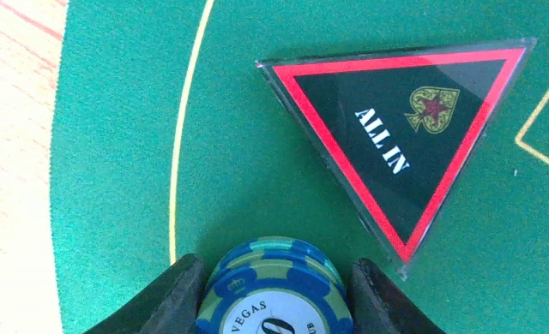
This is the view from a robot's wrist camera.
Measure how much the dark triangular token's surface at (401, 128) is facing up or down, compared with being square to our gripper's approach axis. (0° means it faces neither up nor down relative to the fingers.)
up by 17°

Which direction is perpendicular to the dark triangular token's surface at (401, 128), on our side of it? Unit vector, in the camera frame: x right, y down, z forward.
x=-0.01, y=0.18, z=-0.98

